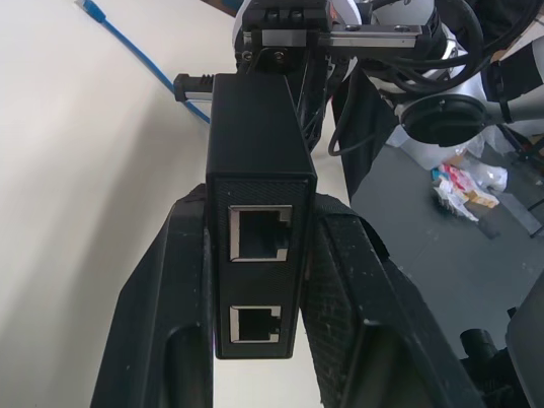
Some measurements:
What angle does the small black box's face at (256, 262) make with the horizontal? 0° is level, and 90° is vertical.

76°

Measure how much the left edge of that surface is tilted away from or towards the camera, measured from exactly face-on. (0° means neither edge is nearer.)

Towards the camera by 1°

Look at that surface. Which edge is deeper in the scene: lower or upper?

The lower edge

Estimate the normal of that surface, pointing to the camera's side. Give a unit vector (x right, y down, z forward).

x=0.05, y=0.49, z=-0.87

